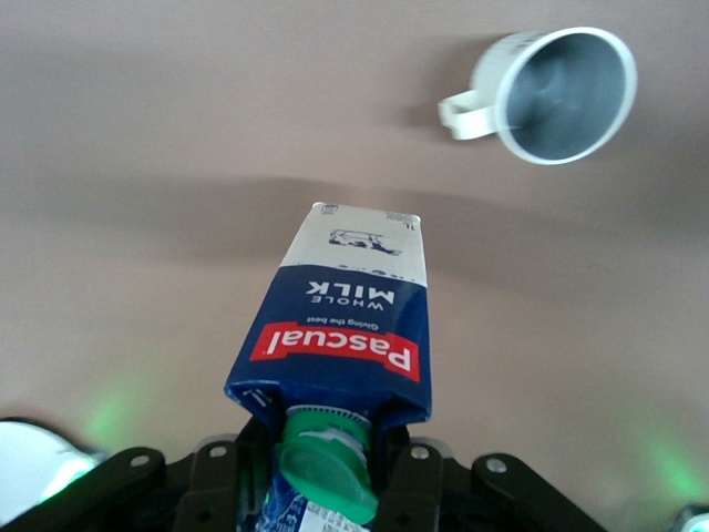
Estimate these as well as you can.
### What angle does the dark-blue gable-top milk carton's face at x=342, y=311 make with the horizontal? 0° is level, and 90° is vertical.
90°.

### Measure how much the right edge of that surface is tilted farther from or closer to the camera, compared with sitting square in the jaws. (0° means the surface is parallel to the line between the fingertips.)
Farther by 2°.

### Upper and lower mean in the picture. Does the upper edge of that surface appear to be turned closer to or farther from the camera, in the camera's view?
Farther.

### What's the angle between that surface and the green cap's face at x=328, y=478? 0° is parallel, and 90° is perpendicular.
84°.

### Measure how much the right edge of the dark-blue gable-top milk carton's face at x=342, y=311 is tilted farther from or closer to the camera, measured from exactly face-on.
Farther by 1°.

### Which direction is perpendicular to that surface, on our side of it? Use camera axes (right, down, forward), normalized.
(0.02, -0.88, -0.48)

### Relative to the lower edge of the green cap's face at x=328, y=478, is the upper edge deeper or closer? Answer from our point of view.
Closer.

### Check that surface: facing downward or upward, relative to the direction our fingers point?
Down.

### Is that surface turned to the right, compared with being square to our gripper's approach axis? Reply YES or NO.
NO

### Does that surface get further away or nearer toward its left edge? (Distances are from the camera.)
Further away.

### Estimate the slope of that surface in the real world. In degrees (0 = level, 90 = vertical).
17°.

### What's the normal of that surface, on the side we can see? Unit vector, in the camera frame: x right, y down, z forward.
(-0.30, 0.37, -0.88)

